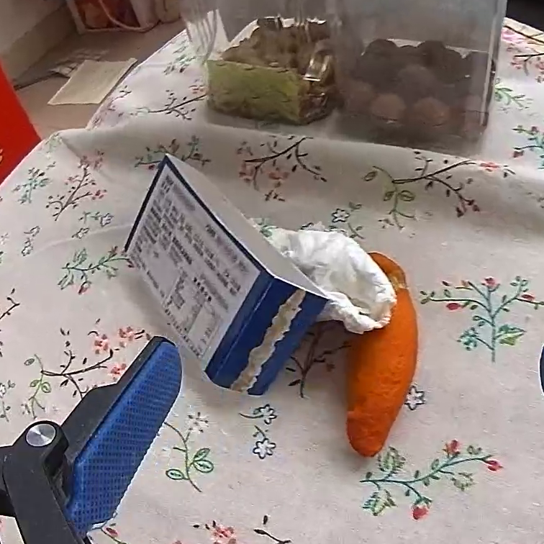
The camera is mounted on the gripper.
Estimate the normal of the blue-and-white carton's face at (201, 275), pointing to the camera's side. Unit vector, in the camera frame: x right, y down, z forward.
[-0.65, 0.01, -0.76]
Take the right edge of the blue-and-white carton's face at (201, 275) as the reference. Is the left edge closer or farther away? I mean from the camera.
Farther away
